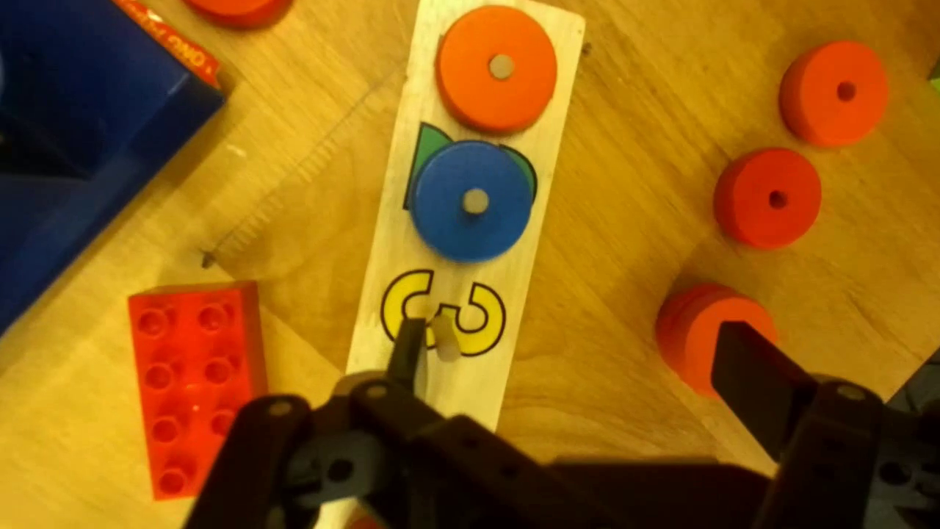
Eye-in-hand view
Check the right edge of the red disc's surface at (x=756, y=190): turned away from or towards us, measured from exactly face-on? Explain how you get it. Normal (right, down, forward): (0.13, 0.09, -0.99)
Result: Away
